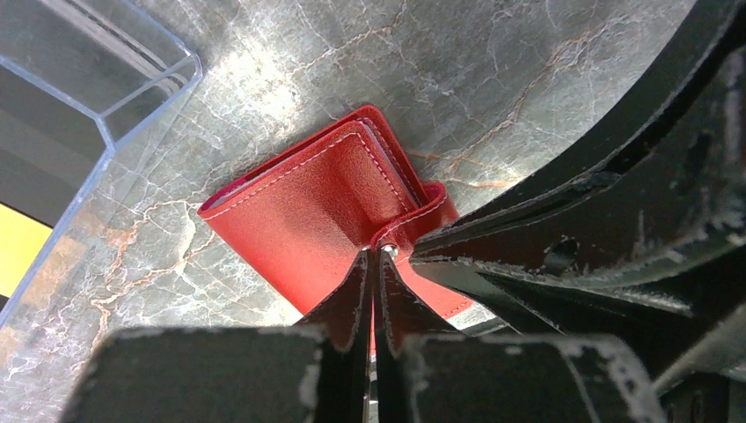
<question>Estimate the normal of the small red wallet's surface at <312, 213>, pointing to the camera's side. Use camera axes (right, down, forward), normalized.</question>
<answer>[0.13, 0.50, -0.85]</answer>
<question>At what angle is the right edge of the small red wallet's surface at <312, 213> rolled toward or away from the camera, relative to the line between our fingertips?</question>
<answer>Away by 8°</answer>
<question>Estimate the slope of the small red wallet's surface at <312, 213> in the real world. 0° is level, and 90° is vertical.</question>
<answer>5°</answer>
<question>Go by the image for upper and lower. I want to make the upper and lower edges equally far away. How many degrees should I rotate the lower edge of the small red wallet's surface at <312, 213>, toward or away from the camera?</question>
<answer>Turn it toward the camera by 31°</answer>
